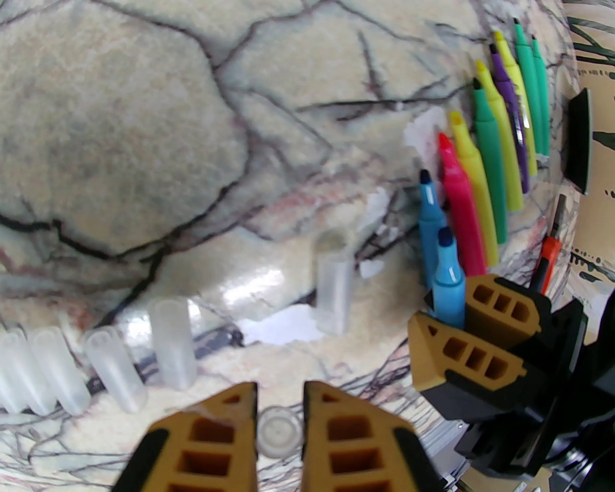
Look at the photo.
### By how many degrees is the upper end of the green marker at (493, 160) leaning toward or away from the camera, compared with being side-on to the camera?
26° toward

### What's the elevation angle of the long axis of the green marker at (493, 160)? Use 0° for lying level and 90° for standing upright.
2°

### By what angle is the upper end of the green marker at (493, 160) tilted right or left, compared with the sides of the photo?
9° left

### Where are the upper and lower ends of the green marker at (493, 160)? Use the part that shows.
(474, 78) and (501, 243)

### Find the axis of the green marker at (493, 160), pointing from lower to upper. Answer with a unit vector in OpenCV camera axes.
[-0.38, -0.78, -0.49]

